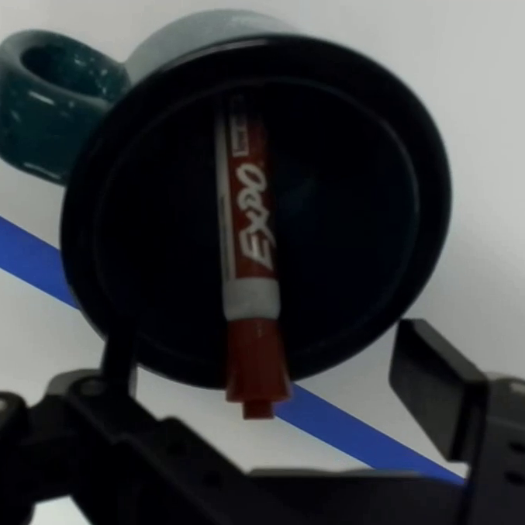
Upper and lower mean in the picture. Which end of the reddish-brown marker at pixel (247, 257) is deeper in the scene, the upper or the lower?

The upper end.

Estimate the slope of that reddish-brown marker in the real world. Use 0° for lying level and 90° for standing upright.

45 deg.

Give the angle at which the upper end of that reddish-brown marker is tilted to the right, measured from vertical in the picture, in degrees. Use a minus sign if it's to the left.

-4

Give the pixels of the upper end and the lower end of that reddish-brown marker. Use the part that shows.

(235, 93) and (259, 418)

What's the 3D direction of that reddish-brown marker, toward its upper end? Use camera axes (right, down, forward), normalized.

(-0.08, -0.96, 0.25)

